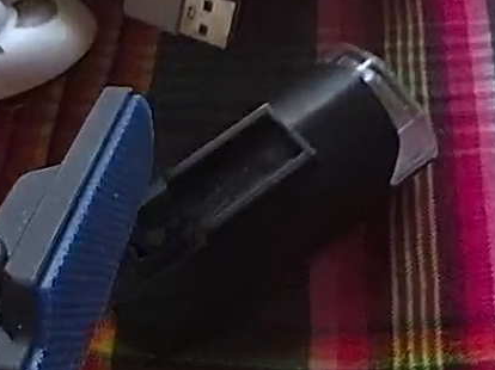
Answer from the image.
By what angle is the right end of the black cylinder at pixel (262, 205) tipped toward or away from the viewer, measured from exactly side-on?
away by 4°
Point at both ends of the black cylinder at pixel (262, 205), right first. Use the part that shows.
(401, 80) and (119, 323)
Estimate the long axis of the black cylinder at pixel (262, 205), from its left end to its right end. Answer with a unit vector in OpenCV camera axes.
[0.75, -0.66, 0.07]
